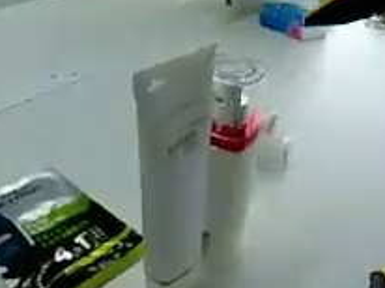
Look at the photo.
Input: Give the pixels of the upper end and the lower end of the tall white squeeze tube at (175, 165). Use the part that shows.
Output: (175, 44) and (174, 285)
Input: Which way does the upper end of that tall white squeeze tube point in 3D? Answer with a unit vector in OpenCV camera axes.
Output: [0.02, -0.86, -0.51]
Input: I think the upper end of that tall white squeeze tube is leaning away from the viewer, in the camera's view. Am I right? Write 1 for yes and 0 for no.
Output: 0
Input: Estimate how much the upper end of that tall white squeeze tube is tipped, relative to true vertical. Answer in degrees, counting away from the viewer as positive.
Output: 3
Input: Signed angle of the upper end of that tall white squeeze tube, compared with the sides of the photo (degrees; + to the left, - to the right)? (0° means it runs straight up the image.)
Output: 0
